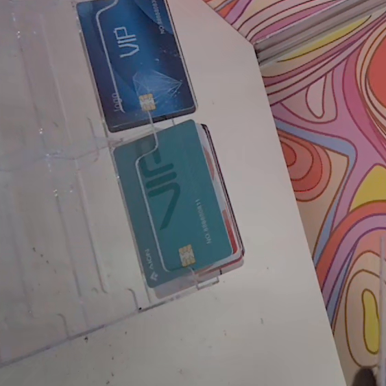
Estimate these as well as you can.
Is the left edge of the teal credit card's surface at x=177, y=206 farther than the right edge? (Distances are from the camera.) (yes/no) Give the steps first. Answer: Normal (right, down, forward): (-0.35, -0.11, -0.93)
Result: yes
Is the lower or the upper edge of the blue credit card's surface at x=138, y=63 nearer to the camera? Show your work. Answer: Normal (right, down, forward): (-0.05, -0.19, -0.98)
Result: lower
